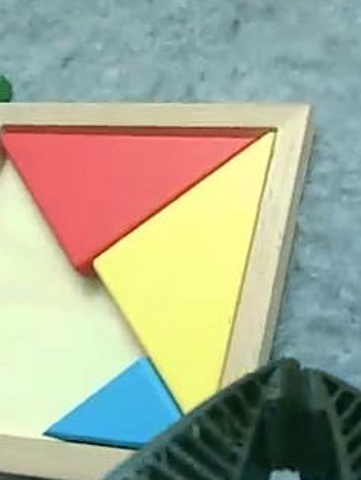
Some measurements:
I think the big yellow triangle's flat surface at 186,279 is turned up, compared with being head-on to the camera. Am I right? yes
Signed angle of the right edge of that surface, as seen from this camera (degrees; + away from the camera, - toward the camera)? -25
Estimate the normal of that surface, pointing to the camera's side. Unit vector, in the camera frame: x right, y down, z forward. x=-0.39, y=-0.42, z=-0.82
